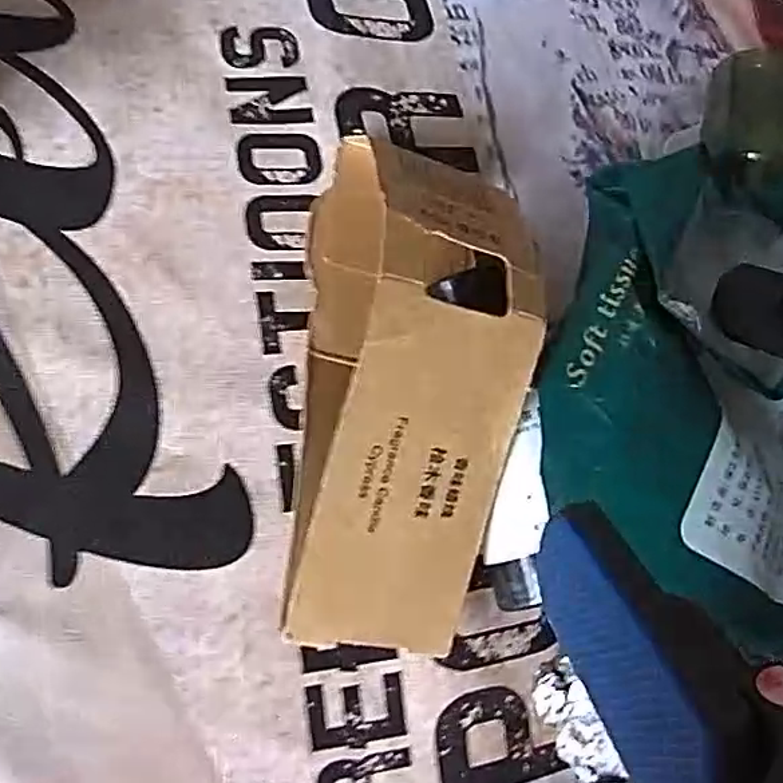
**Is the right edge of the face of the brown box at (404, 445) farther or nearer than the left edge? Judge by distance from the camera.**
Farther

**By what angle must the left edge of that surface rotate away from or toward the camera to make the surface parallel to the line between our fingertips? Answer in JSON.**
{"turn": "away", "degrees": 7}

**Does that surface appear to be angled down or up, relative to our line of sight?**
Down

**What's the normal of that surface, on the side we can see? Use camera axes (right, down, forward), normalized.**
x=0.32, y=0.12, z=-0.94

